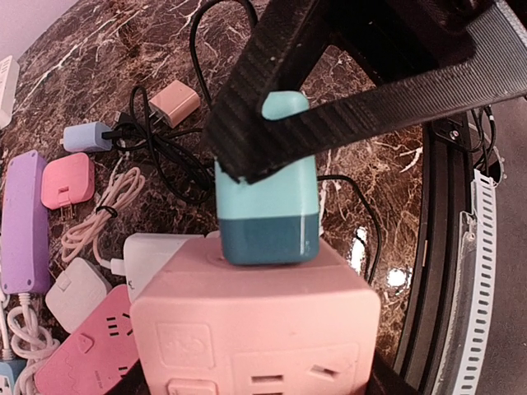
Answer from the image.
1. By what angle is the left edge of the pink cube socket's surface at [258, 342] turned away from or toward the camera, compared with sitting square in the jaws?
toward by 2°
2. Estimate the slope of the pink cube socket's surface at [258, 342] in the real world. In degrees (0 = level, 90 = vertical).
23°
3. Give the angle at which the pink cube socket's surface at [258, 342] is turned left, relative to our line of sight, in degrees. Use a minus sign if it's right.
-2
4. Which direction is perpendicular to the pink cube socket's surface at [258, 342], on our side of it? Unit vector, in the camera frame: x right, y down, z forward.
x=0.05, y=0.01, z=-1.00
